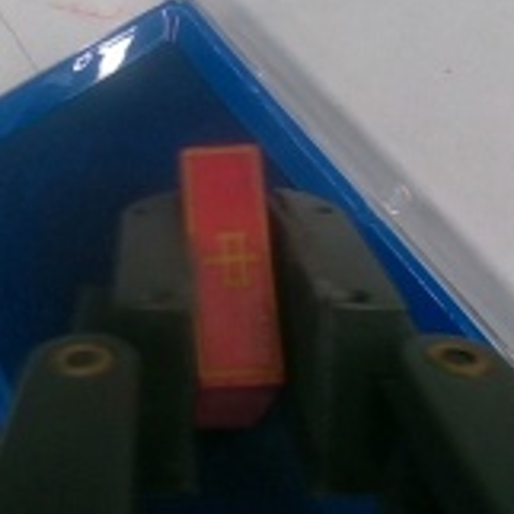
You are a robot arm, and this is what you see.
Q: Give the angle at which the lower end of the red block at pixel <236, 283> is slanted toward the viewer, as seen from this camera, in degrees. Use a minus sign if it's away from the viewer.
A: 18
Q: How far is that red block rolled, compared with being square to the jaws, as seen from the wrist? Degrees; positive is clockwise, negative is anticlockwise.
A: -6
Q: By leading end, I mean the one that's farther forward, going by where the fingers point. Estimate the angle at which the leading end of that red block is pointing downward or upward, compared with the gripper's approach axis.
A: up by 48 degrees
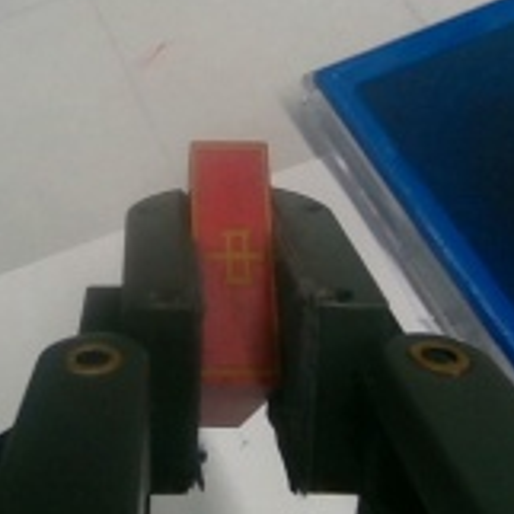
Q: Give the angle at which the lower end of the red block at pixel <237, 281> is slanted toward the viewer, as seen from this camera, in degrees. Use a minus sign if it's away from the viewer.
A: 20
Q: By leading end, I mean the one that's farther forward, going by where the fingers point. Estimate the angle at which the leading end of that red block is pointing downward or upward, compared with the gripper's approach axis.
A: up by 47 degrees
